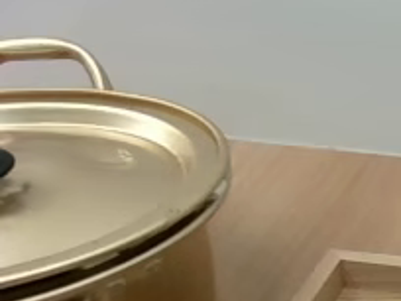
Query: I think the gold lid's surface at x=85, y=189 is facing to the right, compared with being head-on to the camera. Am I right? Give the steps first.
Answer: Normal (right, down, forward): (-0.12, -0.92, -0.38)
Result: no
